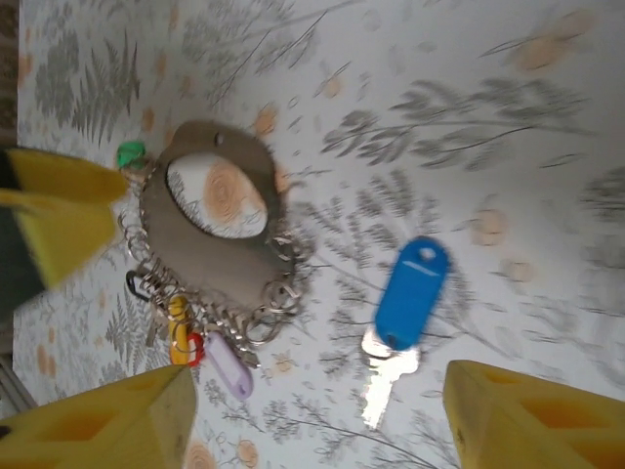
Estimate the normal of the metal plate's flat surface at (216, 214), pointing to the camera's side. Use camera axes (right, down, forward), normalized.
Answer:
x=-0.64, y=0.01, z=-0.77
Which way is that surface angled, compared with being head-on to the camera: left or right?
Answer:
Left
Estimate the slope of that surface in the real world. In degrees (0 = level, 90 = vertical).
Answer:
0 deg
